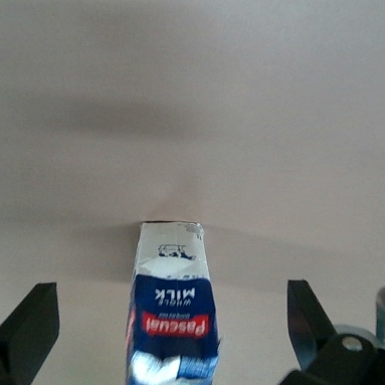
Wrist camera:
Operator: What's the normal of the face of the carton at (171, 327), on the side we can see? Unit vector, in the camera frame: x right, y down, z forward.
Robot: x=0.04, y=-0.86, z=-0.50
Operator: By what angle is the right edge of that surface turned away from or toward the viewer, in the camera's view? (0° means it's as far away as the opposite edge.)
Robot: 0 deg
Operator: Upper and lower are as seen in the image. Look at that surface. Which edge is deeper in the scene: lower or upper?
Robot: Upper
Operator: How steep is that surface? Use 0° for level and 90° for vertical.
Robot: 87 deg
